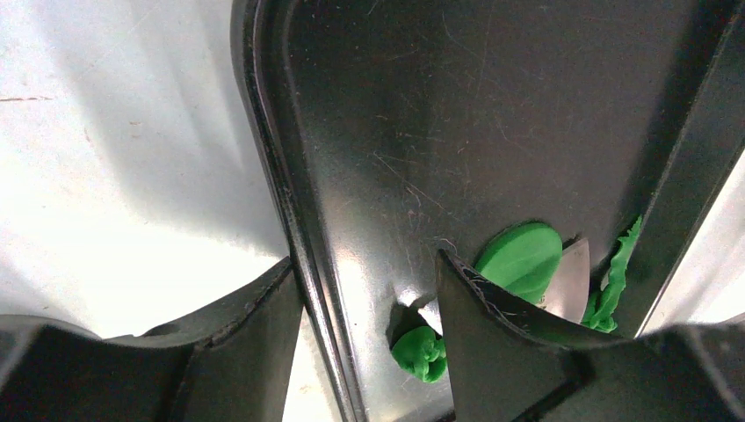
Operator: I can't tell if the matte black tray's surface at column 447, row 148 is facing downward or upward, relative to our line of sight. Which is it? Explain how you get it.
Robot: Normal (right, down, forward): (0.41, 0.51, -0.75)
Result: Down
